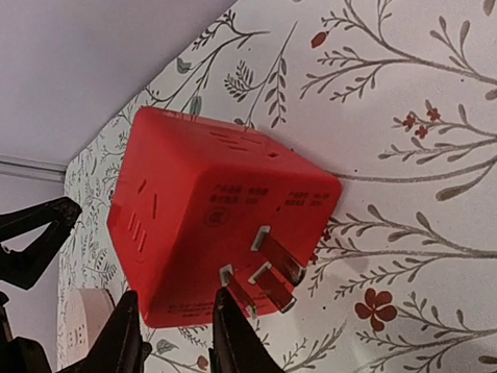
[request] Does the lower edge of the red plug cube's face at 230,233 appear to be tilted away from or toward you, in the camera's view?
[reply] away
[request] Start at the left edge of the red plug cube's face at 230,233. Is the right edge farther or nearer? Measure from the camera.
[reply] farther
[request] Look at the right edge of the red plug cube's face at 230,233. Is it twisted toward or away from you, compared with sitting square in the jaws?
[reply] away
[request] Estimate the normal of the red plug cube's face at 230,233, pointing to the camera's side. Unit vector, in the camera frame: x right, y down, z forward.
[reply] x=0.51, y=0.45, z=-0.74
